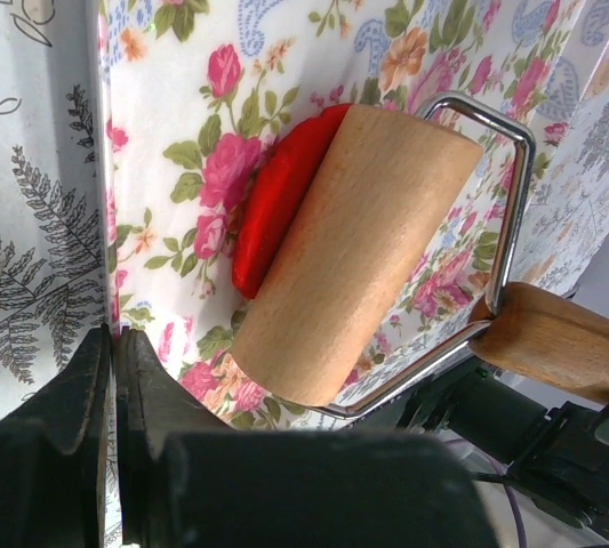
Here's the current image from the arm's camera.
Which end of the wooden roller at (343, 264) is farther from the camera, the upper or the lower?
Lower
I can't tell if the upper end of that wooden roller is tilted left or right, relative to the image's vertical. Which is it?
Right
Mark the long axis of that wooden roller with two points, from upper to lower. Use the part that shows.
(420, 119) and (273, 392)
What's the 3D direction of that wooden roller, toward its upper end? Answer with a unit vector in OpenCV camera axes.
x=0.42, y=-0.87, z=-0.26
